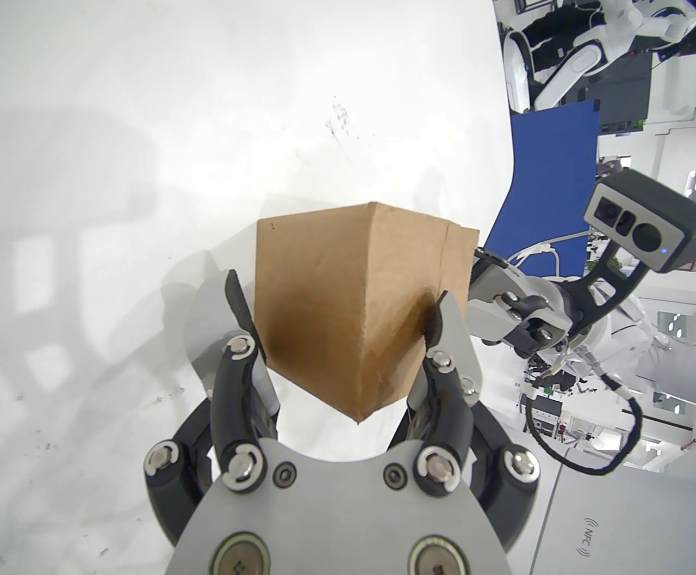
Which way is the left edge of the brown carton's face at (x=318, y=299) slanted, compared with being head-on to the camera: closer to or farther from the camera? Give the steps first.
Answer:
Normal (right, down, forward): [-0.65, 0.05, -0.76]
Result: Farther
